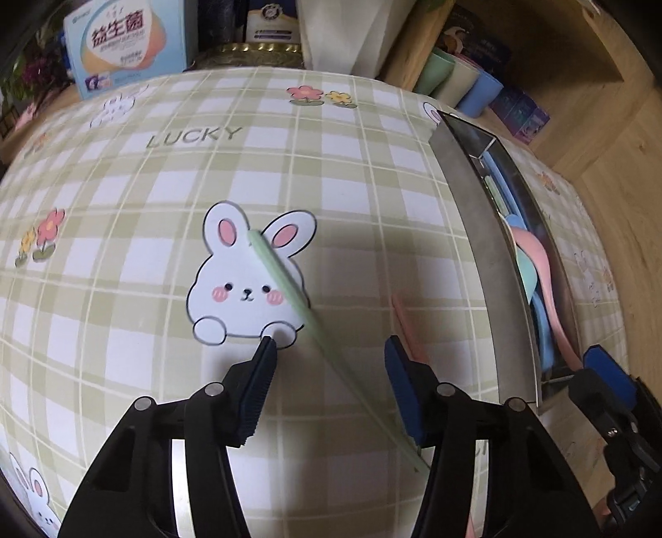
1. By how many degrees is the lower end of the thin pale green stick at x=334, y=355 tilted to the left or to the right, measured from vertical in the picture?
35° right.
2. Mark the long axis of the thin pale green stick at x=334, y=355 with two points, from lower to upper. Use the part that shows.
x=424, y=473 and x=251, y=229
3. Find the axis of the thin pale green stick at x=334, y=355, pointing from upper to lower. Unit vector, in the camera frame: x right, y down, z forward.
(0.57, 0.79, -0.23)
